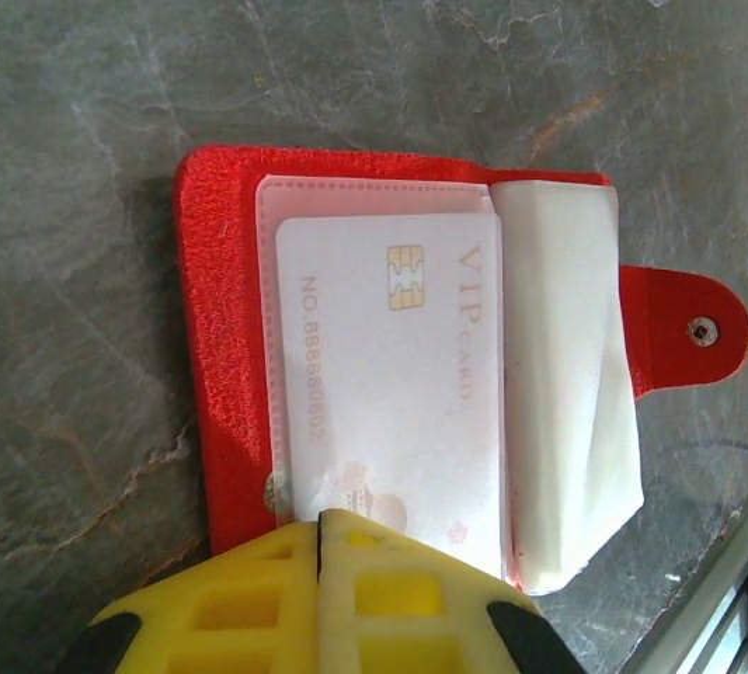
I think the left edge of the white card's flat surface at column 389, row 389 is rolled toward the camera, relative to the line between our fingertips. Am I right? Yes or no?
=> yes
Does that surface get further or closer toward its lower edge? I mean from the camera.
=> further
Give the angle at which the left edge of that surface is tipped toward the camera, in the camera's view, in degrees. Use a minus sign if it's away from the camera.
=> 43
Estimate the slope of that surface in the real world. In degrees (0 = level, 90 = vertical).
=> 7 degrees
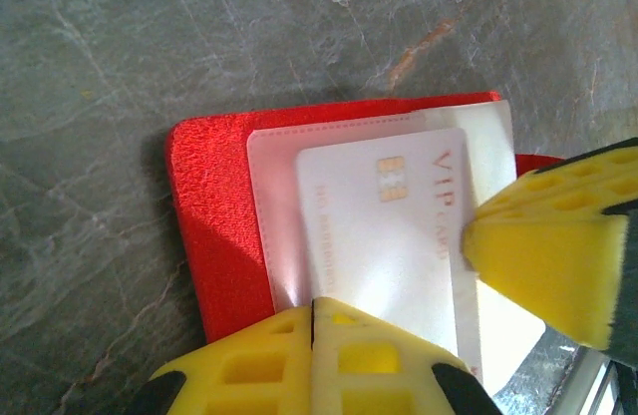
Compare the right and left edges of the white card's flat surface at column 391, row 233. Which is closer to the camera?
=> left
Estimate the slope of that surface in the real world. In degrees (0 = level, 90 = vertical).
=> 10 degrees
